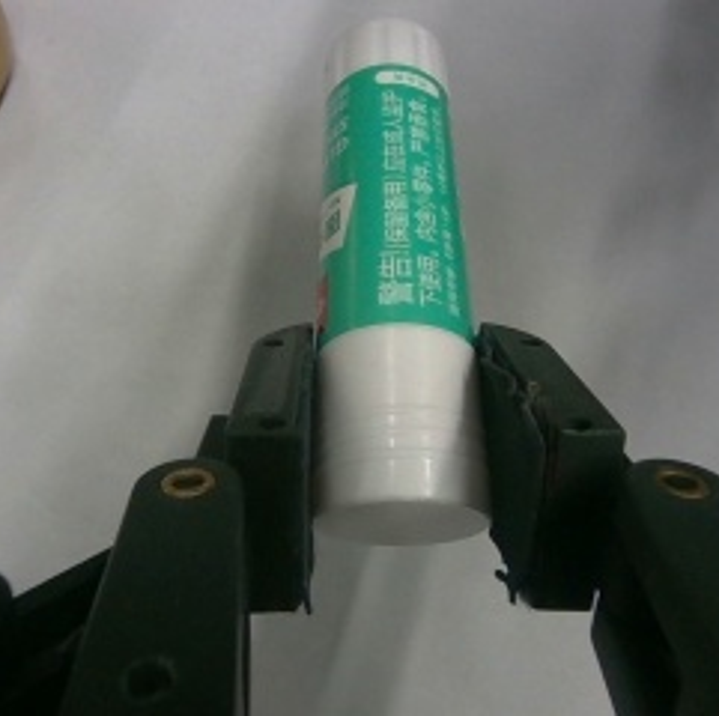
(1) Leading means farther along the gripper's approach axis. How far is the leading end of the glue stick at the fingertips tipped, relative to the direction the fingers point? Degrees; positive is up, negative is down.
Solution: 45
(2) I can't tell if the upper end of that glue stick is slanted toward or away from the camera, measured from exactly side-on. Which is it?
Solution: away from the camera
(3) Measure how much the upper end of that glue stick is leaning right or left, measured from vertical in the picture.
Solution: left by 2 deg
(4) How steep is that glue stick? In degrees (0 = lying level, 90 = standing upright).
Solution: 6 deg
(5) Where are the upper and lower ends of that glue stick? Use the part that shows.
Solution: [382, 21] and [402, 544]
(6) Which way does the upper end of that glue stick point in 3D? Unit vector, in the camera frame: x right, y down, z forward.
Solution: x=-0.01, y=-0.89, z=0.46
